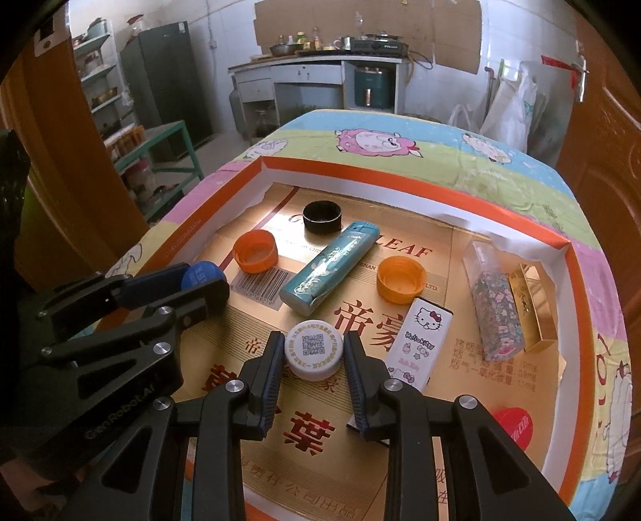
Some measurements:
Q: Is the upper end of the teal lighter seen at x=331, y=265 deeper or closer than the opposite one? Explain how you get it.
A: Ends: upper x=373, y=222; lower x=289, y=308
Axis, lower to upper (right, down, forward): (0.60, -0.58, 0.55)
Result: deeper
